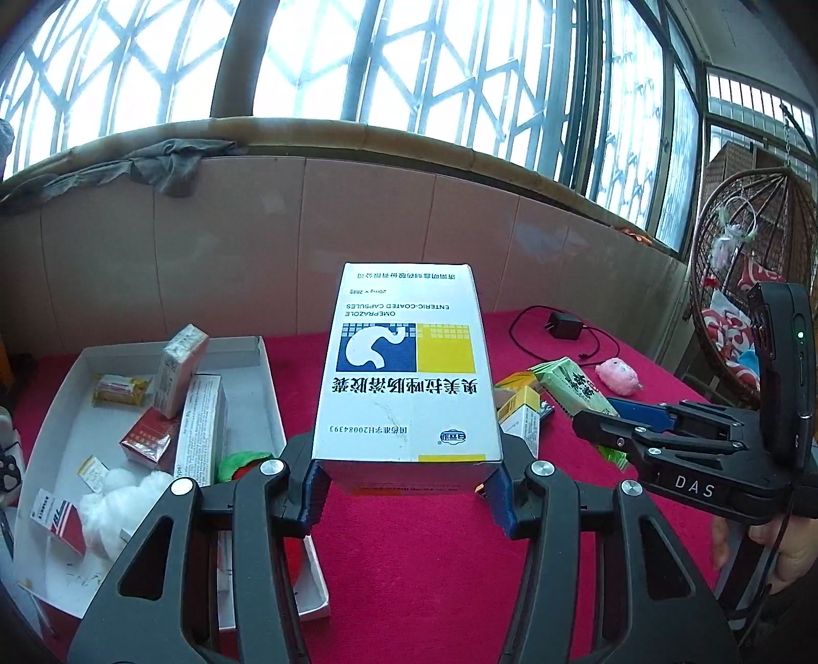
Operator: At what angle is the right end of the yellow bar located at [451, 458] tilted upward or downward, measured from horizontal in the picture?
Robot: up by 1°
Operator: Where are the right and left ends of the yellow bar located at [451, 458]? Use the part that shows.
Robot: [485, 457] and [417, 458]
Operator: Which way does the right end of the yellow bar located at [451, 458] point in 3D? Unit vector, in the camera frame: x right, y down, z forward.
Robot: (1.00, 0.05, 0.06)
